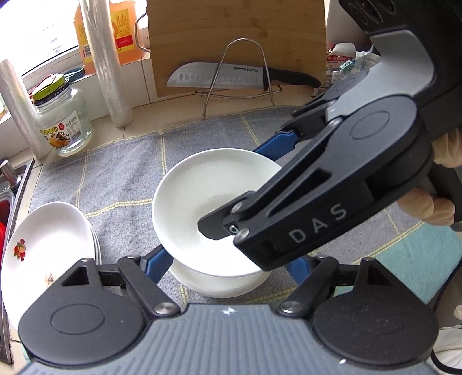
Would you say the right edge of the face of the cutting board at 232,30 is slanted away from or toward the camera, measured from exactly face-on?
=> Away from the camera.
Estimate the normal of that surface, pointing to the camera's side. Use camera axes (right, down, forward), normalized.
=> [0.27, 0.52, -0.81]
